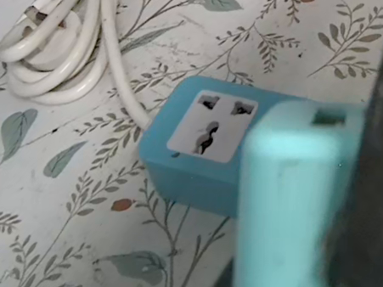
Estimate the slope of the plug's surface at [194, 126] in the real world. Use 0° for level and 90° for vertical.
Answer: 1°
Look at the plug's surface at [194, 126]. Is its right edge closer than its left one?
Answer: yep
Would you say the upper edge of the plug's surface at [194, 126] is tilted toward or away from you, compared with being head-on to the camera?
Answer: away from me
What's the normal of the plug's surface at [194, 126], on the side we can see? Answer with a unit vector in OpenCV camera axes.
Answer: [-0.29, -0.59, -0.75]
